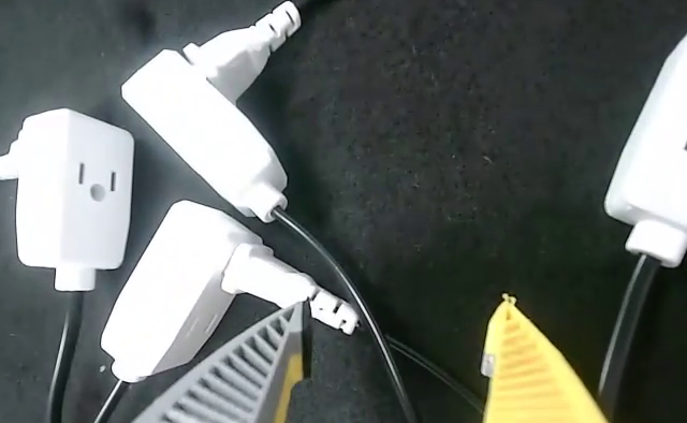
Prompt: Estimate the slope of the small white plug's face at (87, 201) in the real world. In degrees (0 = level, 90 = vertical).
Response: 72 degrees.

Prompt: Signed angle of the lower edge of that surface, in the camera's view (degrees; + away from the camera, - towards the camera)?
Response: -4

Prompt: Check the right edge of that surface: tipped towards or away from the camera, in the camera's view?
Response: Away from the camera.

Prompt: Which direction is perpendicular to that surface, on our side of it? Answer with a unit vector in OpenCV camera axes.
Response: x=0.84, y=-0.04, z=-0.54

